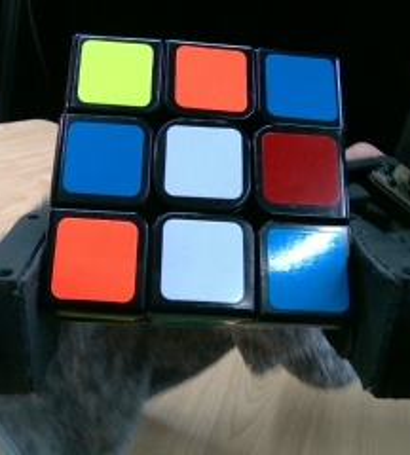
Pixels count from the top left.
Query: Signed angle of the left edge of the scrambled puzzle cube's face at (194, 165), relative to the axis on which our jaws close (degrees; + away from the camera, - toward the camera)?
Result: 1
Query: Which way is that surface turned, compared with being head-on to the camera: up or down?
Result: up
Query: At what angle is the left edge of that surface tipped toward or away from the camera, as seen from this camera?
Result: toward the camera by 6 degrees
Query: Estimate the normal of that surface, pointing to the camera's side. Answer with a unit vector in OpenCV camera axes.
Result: (0.13, -0.21, -0.97)
